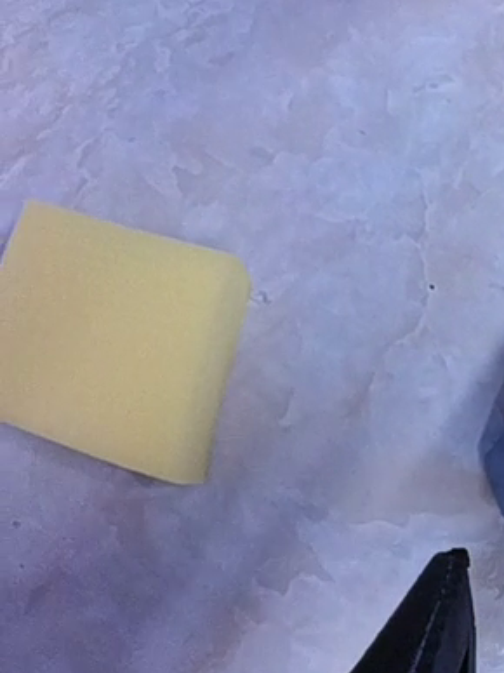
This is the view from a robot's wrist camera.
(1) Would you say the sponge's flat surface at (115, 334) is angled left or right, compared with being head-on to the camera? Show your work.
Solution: Normal (right, down, forward): x=-0.17, y=-0.23, z=-0.96
Result: left
